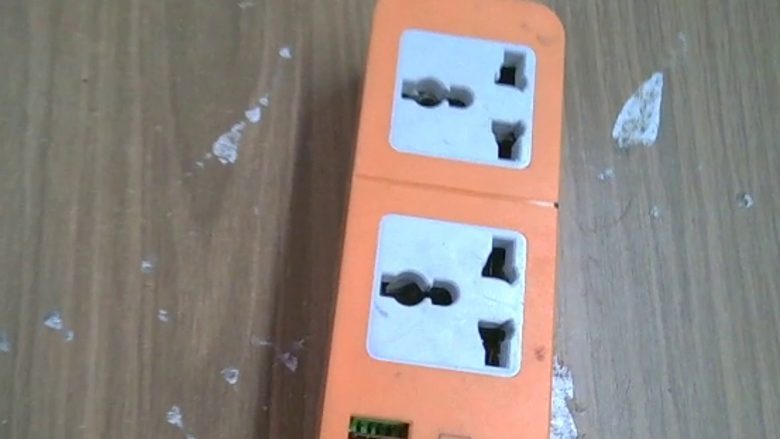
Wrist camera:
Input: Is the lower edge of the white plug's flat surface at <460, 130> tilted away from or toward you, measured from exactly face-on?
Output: toward
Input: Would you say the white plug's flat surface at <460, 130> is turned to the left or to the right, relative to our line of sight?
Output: right
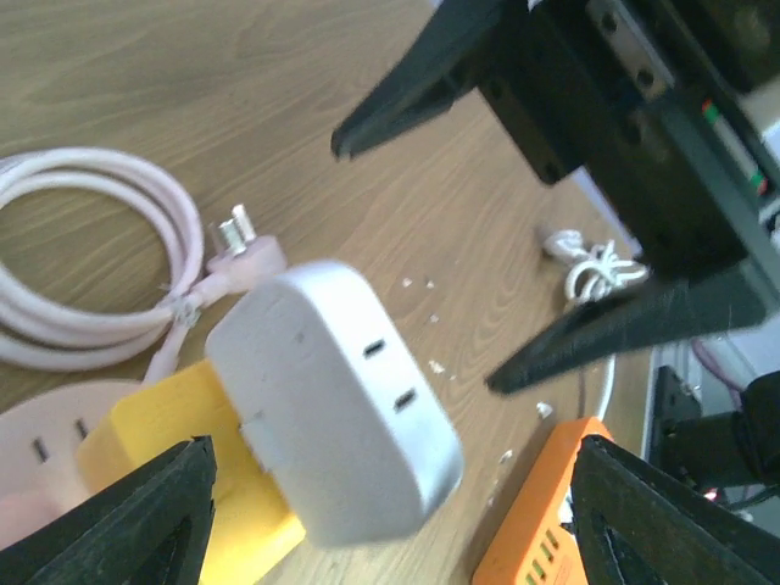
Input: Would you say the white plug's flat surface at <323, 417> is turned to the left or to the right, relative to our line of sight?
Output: left
